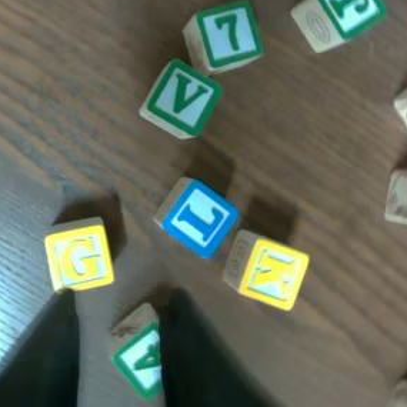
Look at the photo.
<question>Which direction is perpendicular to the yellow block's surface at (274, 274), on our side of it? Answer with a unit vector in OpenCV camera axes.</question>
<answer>x=0.24, y=0.12, z=-0.96</answer>
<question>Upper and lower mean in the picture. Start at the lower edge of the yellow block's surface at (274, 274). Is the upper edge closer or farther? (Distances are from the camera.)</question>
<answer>closer</answer>
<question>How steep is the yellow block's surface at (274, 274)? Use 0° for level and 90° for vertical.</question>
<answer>1 degree</answer>
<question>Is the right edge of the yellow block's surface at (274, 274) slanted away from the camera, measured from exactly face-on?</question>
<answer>yes</answer>
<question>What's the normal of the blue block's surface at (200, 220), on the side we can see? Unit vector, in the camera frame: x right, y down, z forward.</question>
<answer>x=0.26, y=0.10, z=-0.96</answer>
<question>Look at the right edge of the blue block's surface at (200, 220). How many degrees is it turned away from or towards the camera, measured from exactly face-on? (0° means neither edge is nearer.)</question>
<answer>15 degrees away from the camera</answer>
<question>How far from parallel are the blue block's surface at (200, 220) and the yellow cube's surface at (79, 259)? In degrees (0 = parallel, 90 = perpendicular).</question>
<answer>1 degree</answer>
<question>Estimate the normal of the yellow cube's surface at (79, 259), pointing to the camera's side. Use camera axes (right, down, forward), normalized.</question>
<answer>x=0.25, y=0.09, z=-0.96</answer>
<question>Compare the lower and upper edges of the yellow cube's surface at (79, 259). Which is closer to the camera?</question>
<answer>the upper edge</answer>
